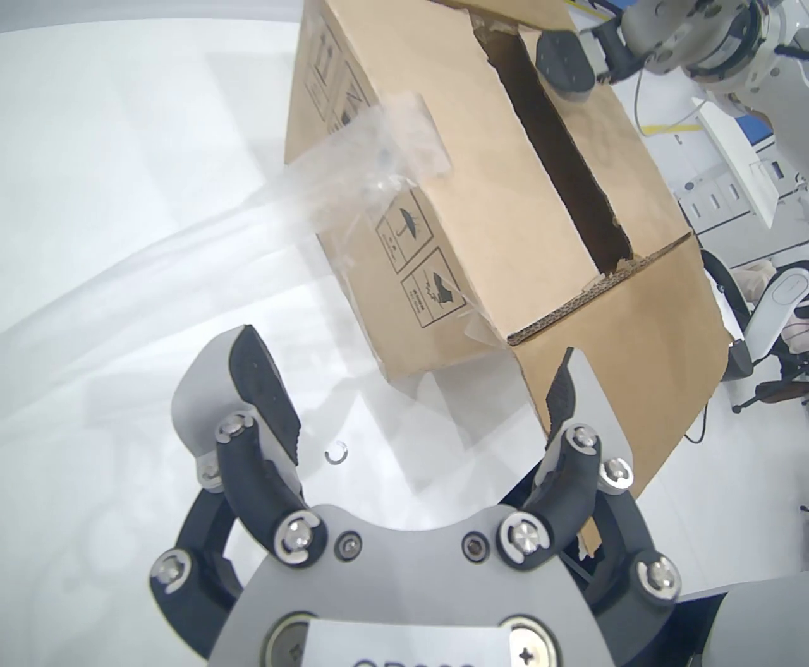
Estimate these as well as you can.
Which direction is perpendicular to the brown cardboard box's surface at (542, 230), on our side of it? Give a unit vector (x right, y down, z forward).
(0.40, -0.24, -0.88)
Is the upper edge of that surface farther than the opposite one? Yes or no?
Yes.
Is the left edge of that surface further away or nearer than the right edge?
Nearer.
